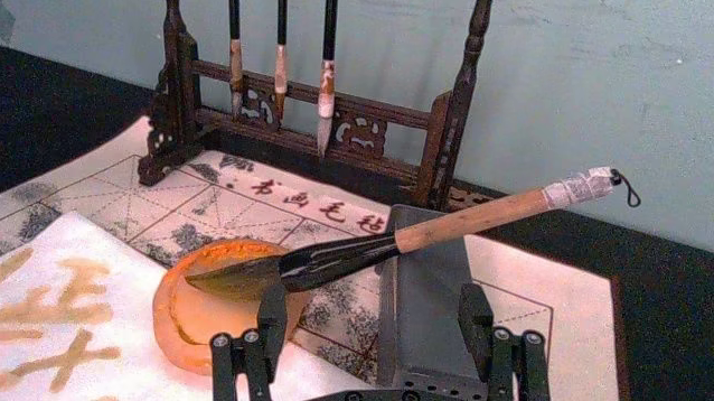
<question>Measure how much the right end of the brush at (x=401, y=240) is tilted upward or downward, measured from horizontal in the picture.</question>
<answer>up by 16°</answer>
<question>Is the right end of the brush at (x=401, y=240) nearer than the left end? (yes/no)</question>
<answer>yes</answer>
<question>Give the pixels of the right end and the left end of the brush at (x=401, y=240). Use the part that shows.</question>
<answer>(x=623, y=176) and (x=189, y=298)</answer>
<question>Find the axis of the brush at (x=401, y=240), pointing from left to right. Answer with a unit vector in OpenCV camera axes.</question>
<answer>[0.86, -0.29, -0.43]</answer>
